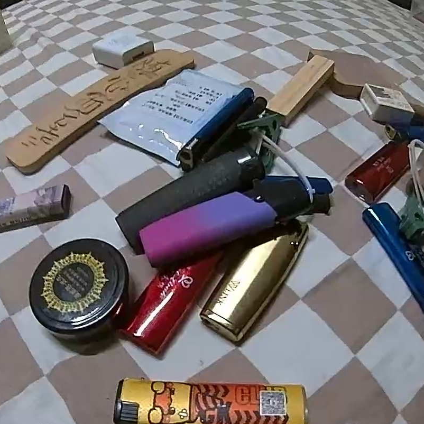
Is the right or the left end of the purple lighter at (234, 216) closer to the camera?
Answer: Left
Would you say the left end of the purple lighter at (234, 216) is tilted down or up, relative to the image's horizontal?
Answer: Down
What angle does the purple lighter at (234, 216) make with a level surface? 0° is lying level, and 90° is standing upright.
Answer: 5 degrees
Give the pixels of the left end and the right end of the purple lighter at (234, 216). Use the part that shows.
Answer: (144, 251) and (325, 187)
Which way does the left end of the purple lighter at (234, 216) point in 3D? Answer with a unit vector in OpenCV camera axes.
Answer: [-0.92, 0.34, -0.19]
